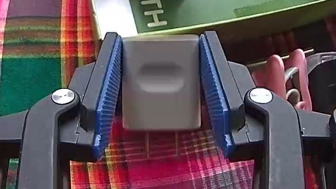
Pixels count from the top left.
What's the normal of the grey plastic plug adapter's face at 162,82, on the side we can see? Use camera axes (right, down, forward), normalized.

x=0.02, y=0.29, z=-0.96

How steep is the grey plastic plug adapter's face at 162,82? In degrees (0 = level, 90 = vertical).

34°.

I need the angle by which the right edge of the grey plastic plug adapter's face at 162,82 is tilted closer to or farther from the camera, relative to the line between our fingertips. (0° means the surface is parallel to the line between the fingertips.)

2° closer.

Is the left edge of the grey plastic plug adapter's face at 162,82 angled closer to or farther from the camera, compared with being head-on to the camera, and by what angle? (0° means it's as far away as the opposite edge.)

0°.

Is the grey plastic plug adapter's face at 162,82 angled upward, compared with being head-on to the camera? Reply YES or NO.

NO

